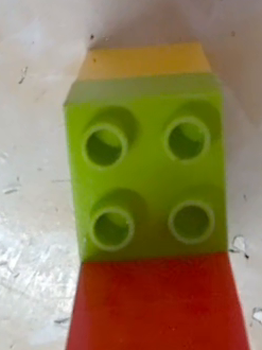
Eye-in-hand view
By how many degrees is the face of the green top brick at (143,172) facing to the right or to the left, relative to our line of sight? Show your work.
Normal (right, down, forward): [-0.05, 0.26, -0.97]
Result: left by 2 degrees
